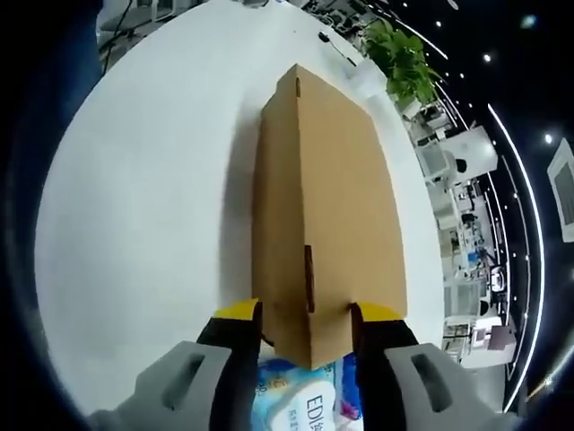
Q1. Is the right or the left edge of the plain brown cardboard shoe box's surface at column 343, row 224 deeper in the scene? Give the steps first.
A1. Normal (right, down, forward): x=0.53, y=-0.27, z=-0.80
Result: The right edge.

